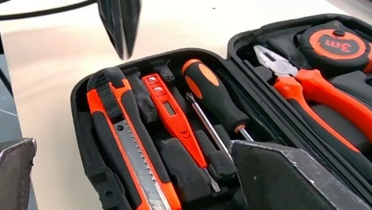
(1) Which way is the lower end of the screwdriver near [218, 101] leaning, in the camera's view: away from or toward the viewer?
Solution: toward the viewer
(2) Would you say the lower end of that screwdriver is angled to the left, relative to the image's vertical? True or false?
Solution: false
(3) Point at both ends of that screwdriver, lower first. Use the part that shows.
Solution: [250, 141] and [186, 62]
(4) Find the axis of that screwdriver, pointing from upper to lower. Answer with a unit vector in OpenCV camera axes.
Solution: (0.48, 0.68, -0.55)
